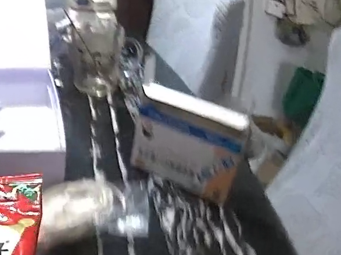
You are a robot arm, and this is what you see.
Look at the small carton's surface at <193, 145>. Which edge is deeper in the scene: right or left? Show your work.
Normal (right, down, forward): x=-0.33, y=0.30, z=-0.90
Result: left
